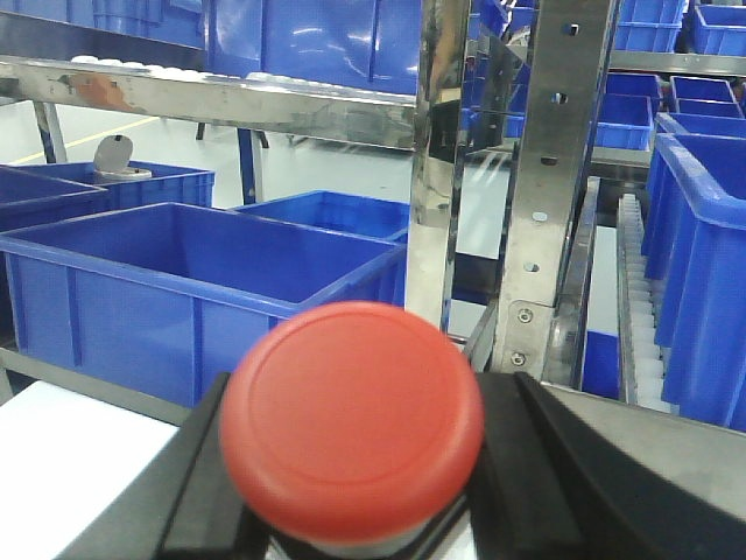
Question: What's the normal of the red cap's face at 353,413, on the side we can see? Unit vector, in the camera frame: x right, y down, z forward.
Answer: [0.04, -0.72, -0.69]

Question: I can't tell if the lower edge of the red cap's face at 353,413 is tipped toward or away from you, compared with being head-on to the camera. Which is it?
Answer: toward

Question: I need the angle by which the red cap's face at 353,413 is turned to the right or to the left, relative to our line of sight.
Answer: right by 1 degree

